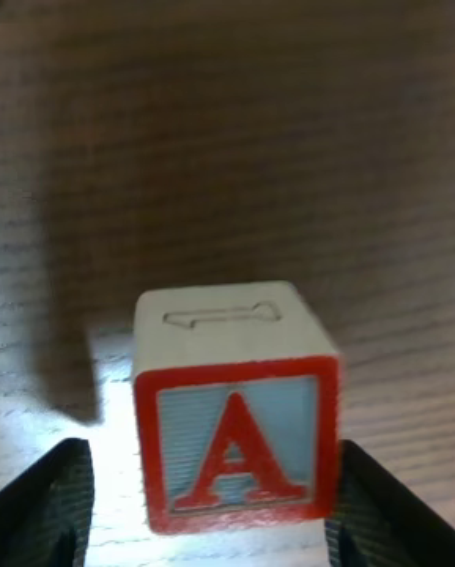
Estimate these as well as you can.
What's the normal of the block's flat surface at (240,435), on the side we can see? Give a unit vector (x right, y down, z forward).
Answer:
(0.09, 0.22, -0.97)
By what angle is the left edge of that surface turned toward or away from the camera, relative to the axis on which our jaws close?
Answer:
Toward by 3 degrees.
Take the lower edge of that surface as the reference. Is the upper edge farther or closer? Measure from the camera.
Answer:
Closer.
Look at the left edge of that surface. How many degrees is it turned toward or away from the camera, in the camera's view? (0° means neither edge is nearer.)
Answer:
Toward by 7 degrees.
